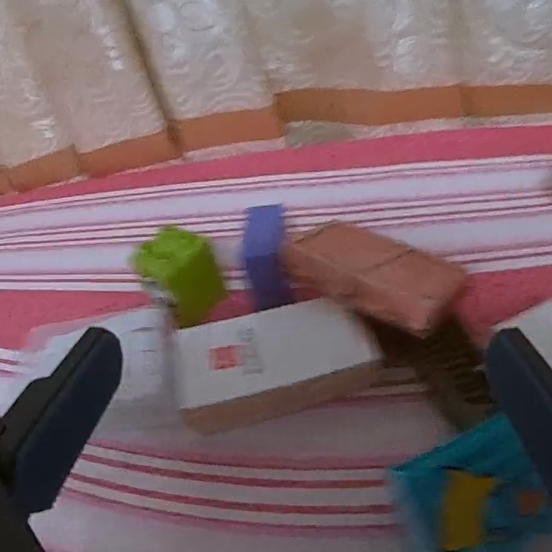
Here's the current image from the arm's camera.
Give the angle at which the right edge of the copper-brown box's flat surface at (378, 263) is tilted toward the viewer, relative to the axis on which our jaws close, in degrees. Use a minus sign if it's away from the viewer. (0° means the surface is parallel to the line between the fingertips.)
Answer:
-2
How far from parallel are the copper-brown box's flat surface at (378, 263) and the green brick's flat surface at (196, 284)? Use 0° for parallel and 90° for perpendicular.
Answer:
87 deg
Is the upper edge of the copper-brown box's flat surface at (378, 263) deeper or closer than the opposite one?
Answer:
Deeper
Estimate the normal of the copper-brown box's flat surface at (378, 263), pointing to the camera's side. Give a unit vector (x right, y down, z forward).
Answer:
x=0.01, y=-0.83, z=-0.55
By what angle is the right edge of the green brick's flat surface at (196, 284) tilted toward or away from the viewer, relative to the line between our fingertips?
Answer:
Away by 50 deg
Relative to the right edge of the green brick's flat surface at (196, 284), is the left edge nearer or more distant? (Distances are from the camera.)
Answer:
Nearer
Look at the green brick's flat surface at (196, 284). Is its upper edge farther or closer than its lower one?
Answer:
Closer
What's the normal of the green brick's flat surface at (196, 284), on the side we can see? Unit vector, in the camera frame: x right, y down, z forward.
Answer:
x=0.73, y=0.33, z=-0.59
